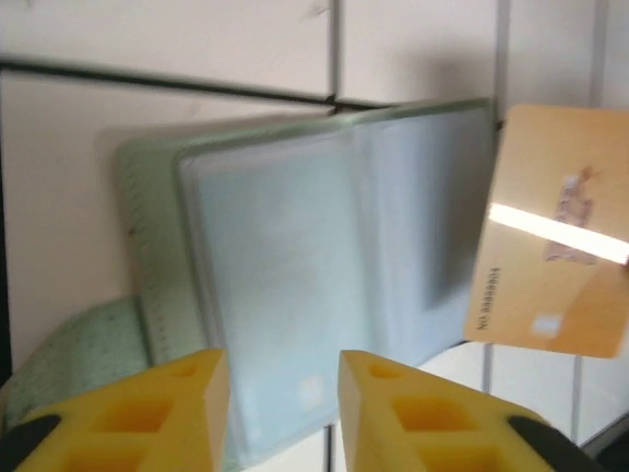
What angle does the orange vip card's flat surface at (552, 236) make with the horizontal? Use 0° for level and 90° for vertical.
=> 44 degrees
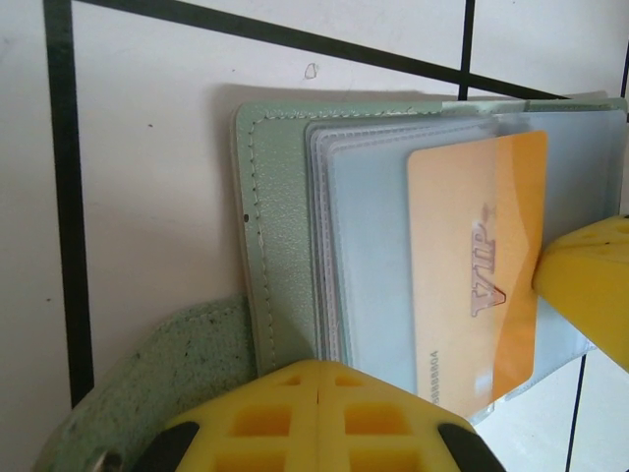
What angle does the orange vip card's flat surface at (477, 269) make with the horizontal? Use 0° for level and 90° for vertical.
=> 0 degrees
